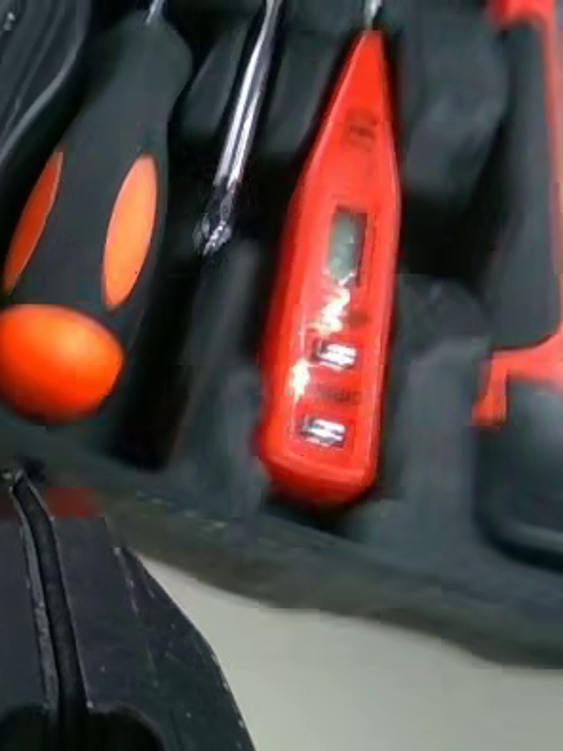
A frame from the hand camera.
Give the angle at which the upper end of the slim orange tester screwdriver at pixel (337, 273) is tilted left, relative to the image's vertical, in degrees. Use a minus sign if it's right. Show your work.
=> Ends: upper (369, 4); lower (308, 505)
Result: -7
